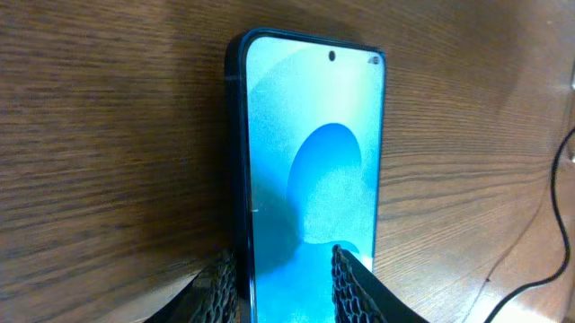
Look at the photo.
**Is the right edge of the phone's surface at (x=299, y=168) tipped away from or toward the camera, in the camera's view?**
Away from the camera

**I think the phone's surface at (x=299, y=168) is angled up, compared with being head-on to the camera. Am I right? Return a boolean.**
False

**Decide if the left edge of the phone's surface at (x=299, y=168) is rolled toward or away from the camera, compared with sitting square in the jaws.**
Toward the camera

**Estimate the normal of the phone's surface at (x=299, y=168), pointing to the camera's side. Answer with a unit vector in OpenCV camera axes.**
(0.60, 0.16, -0.78)

